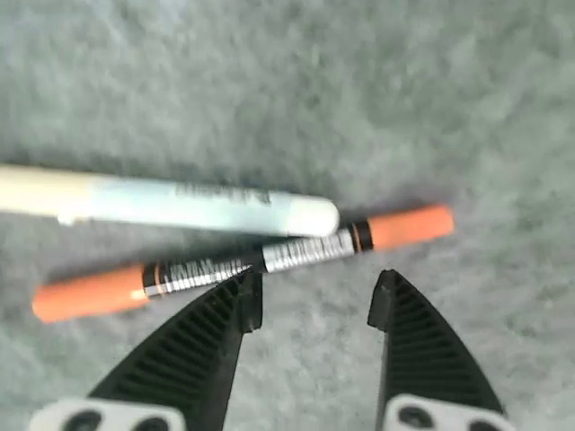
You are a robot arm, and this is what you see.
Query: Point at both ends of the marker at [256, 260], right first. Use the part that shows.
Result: [453, 218] and [32, 308]
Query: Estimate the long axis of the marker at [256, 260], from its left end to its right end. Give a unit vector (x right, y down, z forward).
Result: x=0.97, y=-0.22, z=-0.14
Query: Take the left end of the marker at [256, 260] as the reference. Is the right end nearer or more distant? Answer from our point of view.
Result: Nearer.
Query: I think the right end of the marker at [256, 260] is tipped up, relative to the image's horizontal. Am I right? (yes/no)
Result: Yes.
